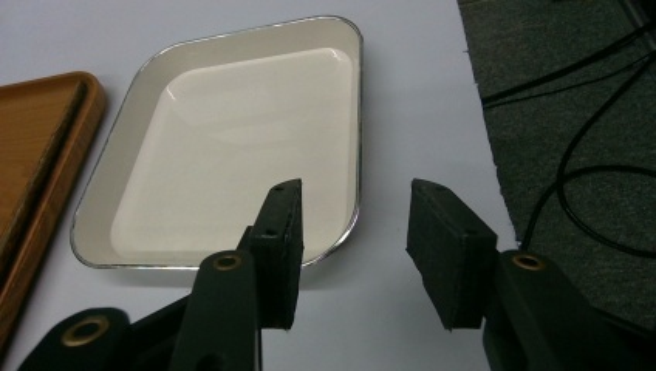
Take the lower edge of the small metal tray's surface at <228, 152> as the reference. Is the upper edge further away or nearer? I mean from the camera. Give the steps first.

Normal (right, down, forward): [-0.25, -0.44, -0.86]
Result: Further away

